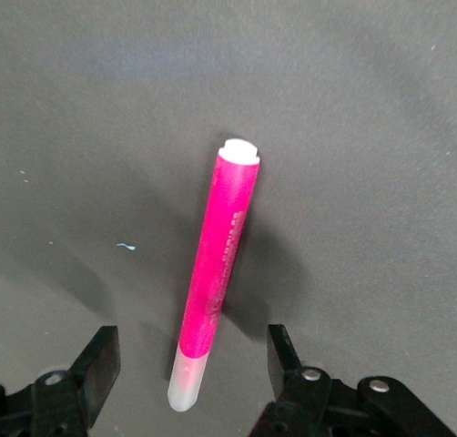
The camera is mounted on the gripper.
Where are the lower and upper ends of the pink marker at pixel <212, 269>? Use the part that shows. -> <177, 411> and <244, 140>
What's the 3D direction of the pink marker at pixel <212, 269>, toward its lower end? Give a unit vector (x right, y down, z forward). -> x=-0.22, y=0.89, z=0.40
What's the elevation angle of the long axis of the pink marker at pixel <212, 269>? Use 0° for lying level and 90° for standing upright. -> 2°.
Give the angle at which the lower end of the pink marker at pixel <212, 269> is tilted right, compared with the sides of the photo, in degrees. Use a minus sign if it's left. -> -14
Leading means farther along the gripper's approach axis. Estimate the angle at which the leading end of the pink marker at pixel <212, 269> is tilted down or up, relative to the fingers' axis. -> Down by 70°.
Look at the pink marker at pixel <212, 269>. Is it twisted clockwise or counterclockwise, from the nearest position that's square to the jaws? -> Clockwise.
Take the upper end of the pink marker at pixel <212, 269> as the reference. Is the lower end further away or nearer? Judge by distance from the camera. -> Further away.
